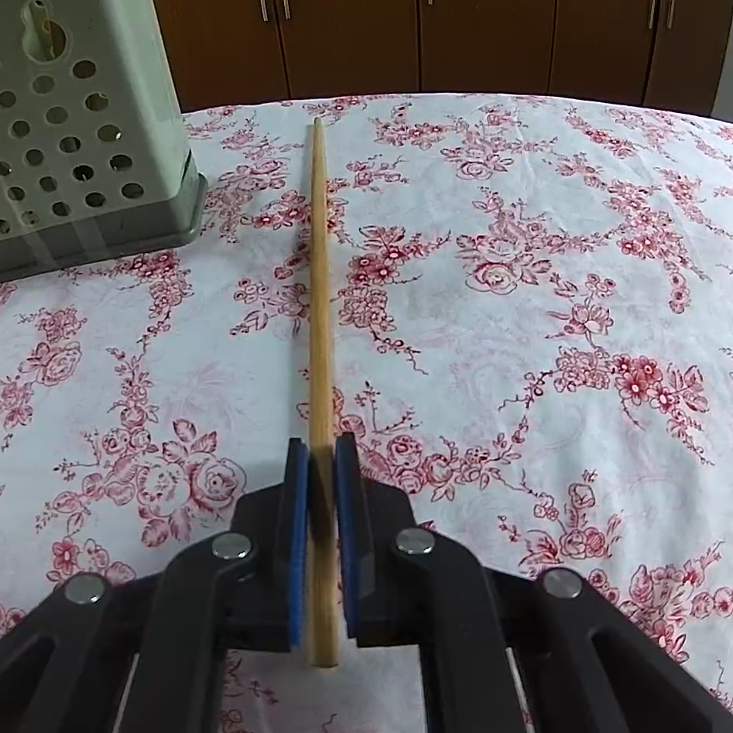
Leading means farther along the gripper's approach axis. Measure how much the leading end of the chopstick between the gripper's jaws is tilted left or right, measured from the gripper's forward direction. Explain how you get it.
Ends: upper (317, 117); lower (324, 666)
Axis, lower to upper (right, down, forward): (-0.07, -0.81, 0.58)
Fingers: (-0.09, -0.32, 0.94)
Result: 1° left
